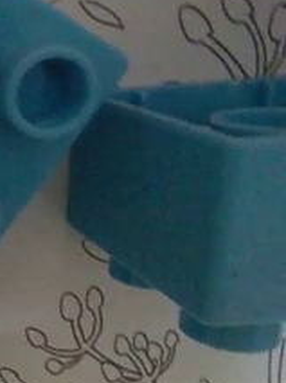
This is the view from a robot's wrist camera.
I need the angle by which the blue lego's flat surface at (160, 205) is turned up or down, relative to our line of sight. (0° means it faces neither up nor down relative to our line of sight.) Down by 7°.
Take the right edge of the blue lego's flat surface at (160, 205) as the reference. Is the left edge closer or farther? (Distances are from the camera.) Farther.
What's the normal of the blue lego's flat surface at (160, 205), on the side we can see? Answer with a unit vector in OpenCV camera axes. x=-0.86, y=0.06, z=-0.50
